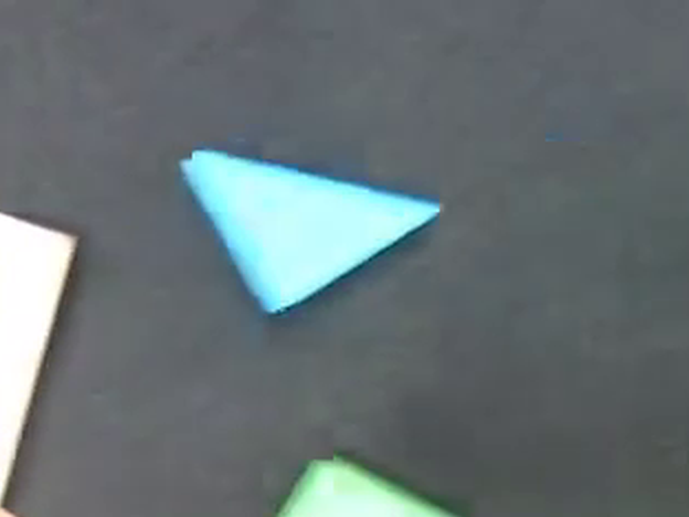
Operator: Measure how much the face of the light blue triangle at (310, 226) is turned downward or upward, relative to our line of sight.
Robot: 2° downward
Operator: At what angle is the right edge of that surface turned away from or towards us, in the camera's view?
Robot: 9° away from us
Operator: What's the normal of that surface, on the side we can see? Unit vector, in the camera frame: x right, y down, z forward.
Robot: (0.19, 0.06, -0.98)
